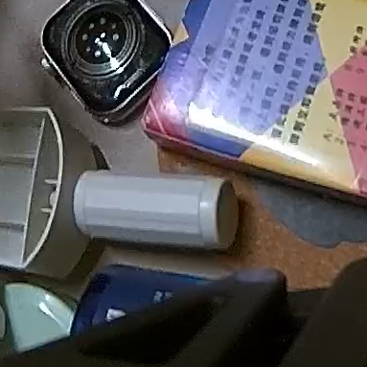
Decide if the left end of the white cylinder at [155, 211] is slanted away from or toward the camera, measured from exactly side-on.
Away

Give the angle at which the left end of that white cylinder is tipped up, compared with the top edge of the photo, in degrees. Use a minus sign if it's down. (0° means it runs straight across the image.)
3

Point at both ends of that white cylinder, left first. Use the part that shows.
[73, 206] and [238, 214]

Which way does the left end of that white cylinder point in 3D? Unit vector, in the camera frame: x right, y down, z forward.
x=-0.93, y=-0.01, z=0.37

